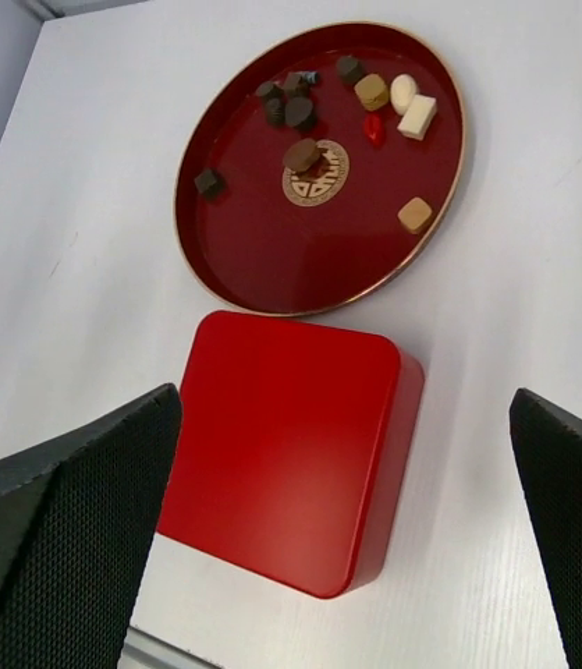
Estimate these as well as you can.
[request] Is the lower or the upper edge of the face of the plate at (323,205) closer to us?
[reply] The lower edge
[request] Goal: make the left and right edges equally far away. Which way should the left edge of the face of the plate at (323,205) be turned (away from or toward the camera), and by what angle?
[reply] Turn it 29° toward the camera
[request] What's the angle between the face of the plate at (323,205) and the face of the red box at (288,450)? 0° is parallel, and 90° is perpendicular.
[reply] 1°
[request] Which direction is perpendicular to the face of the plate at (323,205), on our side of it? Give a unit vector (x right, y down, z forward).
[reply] [-0.48, -0.24, -0.84]
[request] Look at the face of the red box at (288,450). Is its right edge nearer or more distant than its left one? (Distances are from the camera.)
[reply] Nearer
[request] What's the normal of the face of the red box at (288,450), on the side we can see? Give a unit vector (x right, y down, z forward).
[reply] [-0.47, -0.25, -0.85]
